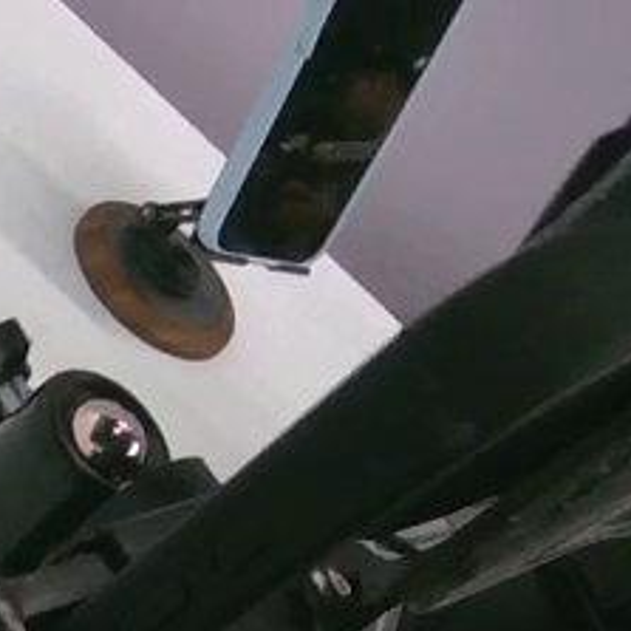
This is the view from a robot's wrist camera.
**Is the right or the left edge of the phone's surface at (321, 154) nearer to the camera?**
The left edge

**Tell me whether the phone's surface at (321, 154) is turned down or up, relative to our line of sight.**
Down

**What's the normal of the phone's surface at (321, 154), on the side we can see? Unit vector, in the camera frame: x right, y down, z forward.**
[0.53, 0.56, -0.64]

